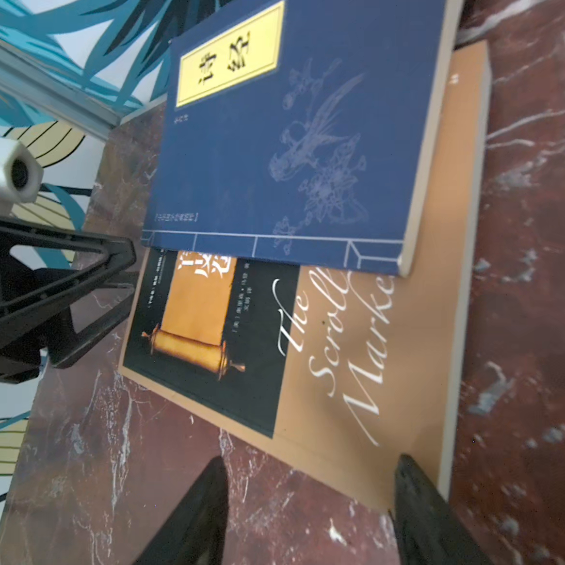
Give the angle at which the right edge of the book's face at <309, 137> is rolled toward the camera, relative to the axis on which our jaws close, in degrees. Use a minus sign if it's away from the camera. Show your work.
Normal (right, down, forward): [-0.67, -0.14, -0.73]
Line between the fingertips: [1.00, 0.01, -0.08]
Result: 37
